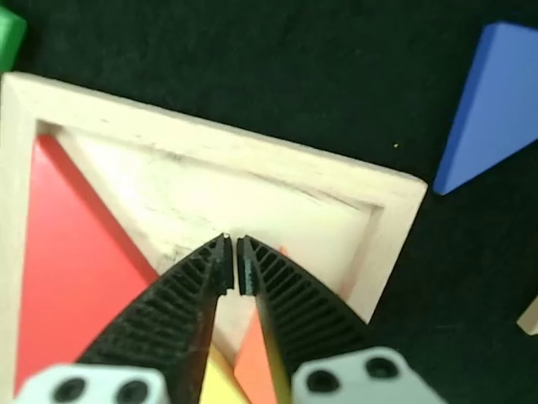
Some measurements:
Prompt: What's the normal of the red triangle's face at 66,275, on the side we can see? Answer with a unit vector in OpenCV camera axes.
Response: x=0.02, y=0.31, z=-0.95

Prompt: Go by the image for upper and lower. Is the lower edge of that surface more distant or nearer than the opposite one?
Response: More distant.

